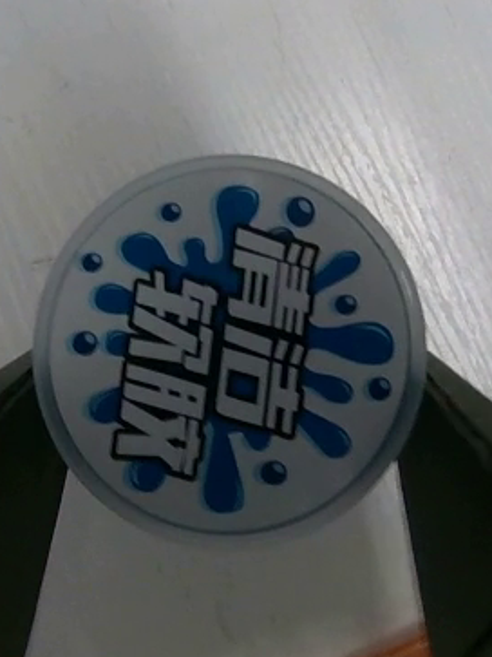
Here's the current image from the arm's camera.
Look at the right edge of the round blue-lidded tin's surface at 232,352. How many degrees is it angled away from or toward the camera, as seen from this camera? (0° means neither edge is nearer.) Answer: 3 degrees toward
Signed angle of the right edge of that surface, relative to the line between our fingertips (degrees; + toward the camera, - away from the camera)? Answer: 1
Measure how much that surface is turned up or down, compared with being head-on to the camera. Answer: 2 degrees down
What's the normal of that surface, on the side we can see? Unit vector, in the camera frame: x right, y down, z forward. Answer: x=-0.04, y=0.00, z=-1.00
